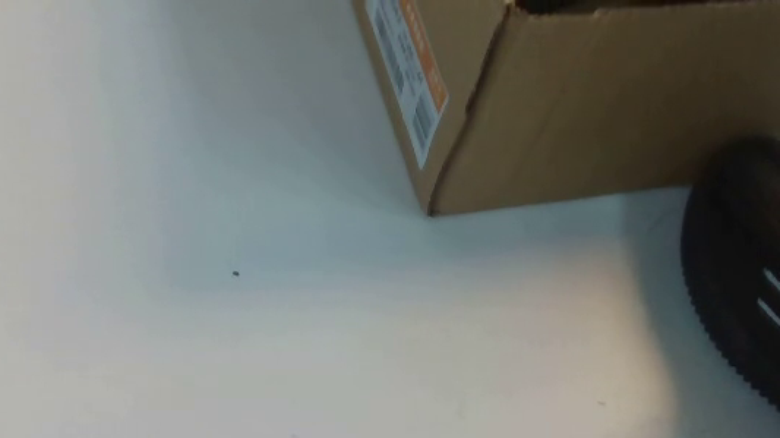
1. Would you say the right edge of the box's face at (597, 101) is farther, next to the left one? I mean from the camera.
Yes.
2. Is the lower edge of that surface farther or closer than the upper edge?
Farther.
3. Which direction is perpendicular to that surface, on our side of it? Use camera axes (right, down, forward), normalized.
x=0.25, y=0.82, z=-0.51
